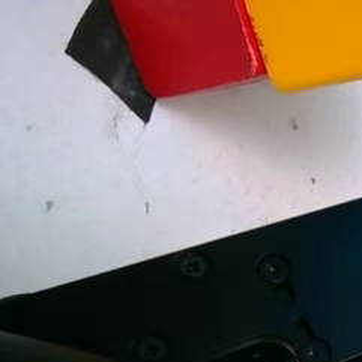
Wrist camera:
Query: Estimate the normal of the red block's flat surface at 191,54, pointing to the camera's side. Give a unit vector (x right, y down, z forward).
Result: x=-0.66, y=0.31, z=-0.68
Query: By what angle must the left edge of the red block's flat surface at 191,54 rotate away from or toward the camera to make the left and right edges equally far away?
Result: Turn it 42 degrees toward the camera.
